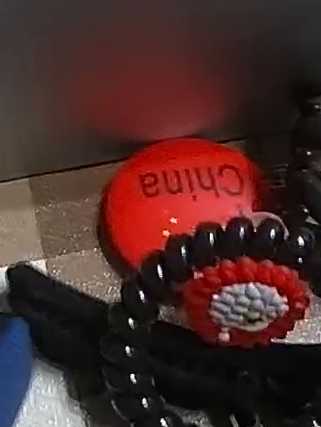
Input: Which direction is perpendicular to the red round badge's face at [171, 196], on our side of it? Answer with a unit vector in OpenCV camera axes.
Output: [0.09, -0.50, -0.86]
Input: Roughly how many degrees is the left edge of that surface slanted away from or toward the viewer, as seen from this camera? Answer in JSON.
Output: {"direction": "toward", "degrees": 7}
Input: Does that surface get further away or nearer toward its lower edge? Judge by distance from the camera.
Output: Nearer.
